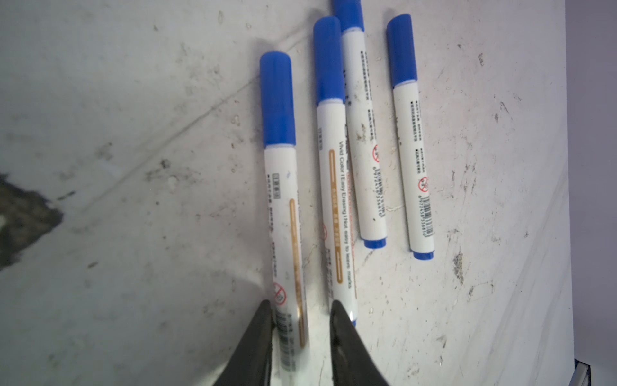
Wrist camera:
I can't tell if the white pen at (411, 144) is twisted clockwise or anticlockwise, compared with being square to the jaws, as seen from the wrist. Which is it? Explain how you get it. Ends: upper (398, 16); lower (423, 259)
Axis, lower to upper (right, down, forward): [-0.16, -0.98, -0.13]
Fingers: [-0.03, -0.46, 0.89]
Result: anticlockwise
